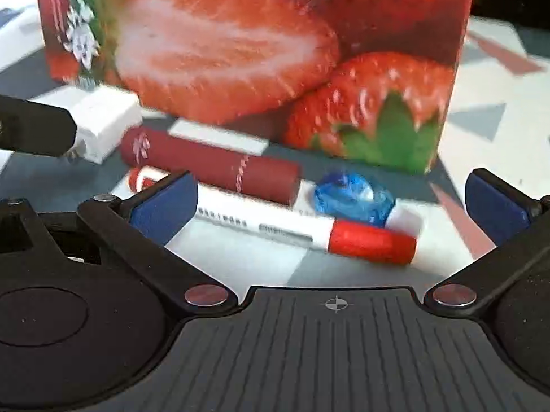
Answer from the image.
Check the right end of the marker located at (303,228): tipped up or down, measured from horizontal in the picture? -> Down
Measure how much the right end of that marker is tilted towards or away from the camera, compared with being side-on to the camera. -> Towards by 10 degrees
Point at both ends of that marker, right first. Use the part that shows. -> (415,250) and (194,199)
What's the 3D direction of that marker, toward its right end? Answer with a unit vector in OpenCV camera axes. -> [0.94, 0.23, -0.24]
